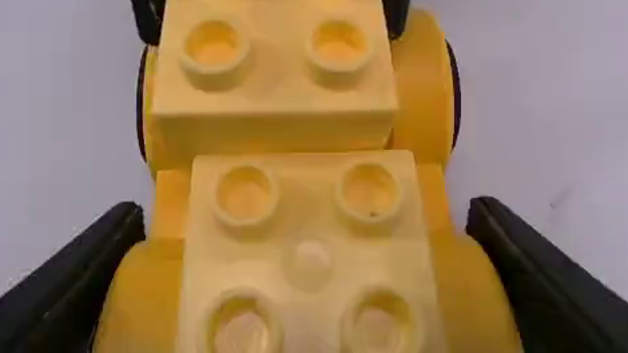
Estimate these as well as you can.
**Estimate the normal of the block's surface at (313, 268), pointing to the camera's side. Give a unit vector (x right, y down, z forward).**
x=0.05, y=-0.39, z=-0.92

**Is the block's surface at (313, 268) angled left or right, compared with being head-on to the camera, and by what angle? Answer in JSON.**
{"direction": "right", "degrees": 3}

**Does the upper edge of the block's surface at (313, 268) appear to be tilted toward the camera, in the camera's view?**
No

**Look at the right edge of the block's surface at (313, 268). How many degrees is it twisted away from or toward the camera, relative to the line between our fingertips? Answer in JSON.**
{"direction": "away", "degrees": 3}

